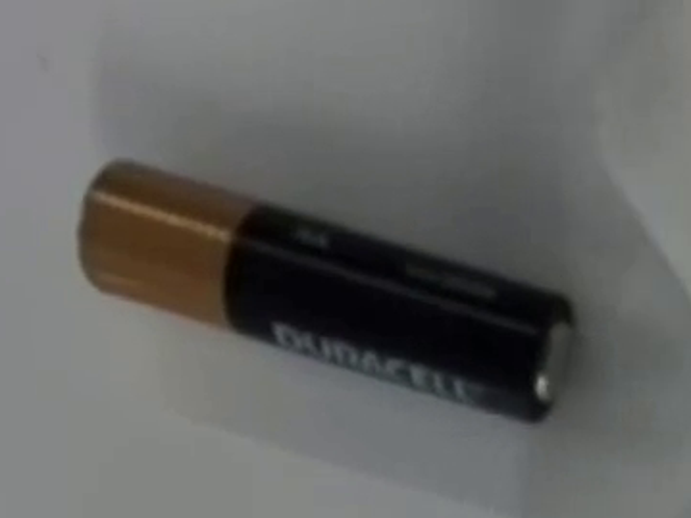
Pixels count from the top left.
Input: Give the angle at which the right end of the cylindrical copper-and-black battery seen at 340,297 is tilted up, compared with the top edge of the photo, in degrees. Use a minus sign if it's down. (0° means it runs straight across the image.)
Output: -18
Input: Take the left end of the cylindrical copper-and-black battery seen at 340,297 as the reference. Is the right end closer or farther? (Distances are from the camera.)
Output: Closer.
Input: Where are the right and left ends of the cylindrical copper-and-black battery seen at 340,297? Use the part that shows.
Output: 564,369 and 82,213
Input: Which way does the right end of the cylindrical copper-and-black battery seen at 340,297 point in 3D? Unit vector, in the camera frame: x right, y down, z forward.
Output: x=0.90, y=0.25, z=-0.36
